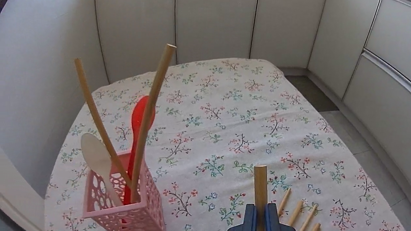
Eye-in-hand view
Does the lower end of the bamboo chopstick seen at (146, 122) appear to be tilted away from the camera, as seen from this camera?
yes

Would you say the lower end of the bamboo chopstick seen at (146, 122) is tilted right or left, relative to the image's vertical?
left

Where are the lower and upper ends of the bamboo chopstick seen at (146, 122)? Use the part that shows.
(132, 202) and (172, 45)

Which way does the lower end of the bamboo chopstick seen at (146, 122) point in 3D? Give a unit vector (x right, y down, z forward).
[-0.36, 0.86, 0.35]

